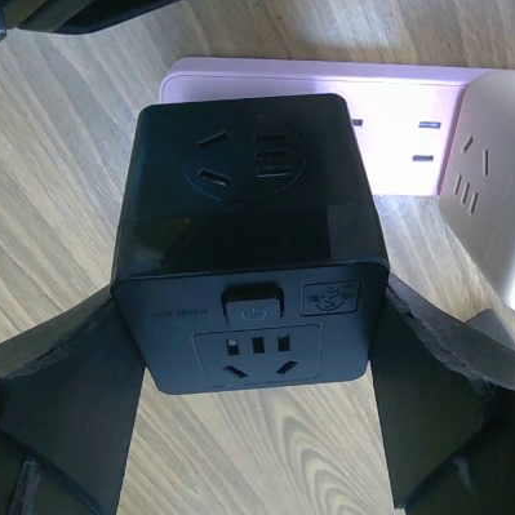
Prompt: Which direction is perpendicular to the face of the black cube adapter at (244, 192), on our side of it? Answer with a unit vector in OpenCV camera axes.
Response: x=-0.07, y=-0.57, z=-0.82

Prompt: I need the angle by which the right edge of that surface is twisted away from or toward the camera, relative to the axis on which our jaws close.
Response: Toward by 1°

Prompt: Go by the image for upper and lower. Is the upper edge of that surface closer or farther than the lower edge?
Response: Farther

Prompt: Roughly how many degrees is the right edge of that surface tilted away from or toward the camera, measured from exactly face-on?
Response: Toward by 7°

